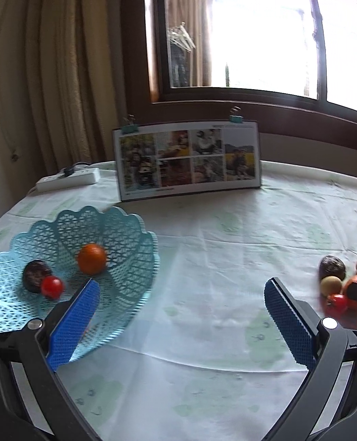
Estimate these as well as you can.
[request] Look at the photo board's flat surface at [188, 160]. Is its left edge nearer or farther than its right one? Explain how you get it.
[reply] Normal (right, down, forward): x=0.10, y=0.27, z=-0.96
Result: nearer
